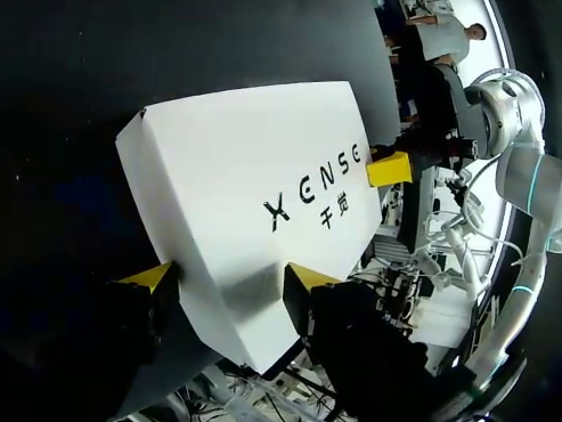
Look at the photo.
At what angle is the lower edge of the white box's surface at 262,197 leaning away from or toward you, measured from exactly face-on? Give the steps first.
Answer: Normal (right, down, forward): (0.74, 0.07, -0.67)
Result: Away by 2 degrees
